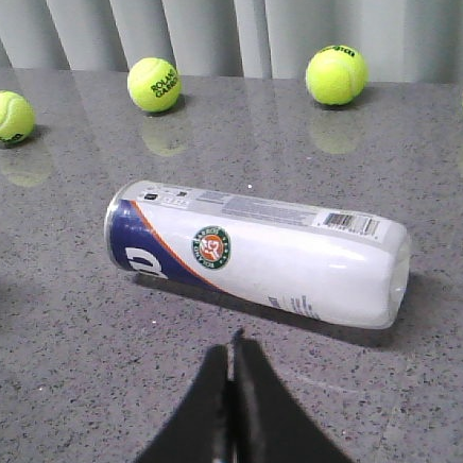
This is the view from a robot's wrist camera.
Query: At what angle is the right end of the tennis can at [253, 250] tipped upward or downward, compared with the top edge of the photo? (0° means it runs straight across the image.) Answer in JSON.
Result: {"direction": "down", "degrees": 12}
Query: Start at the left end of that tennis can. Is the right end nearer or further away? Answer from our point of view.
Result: nearer
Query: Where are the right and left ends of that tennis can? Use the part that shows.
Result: [407, 282] and [105, 219]
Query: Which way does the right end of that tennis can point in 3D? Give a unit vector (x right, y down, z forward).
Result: x=0.89, y=0.17, z=-0.43
